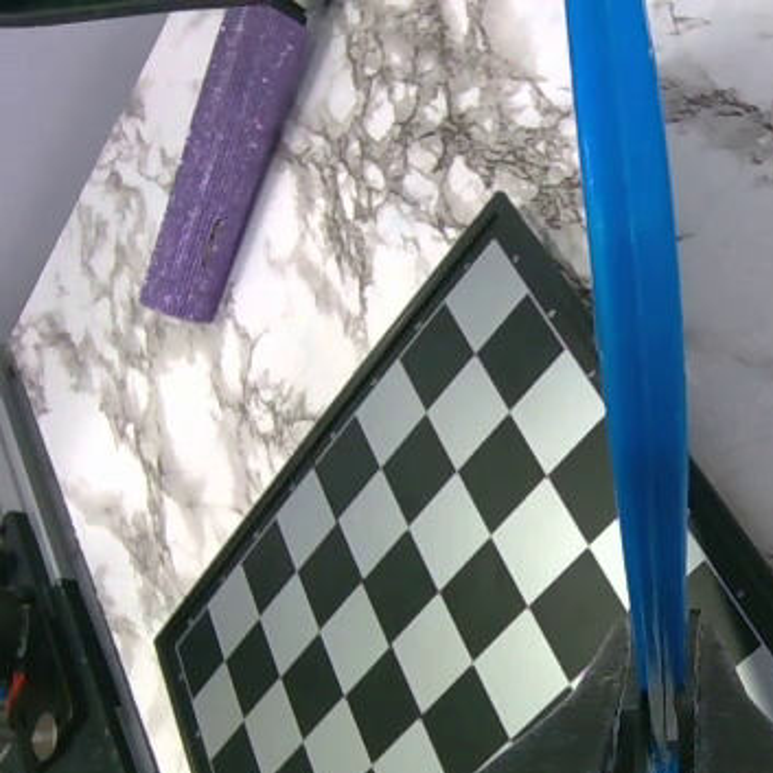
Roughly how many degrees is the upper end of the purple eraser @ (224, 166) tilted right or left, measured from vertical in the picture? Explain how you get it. Ends: upper (276, 6); lower (174, 317)
Result: 18 degrees right
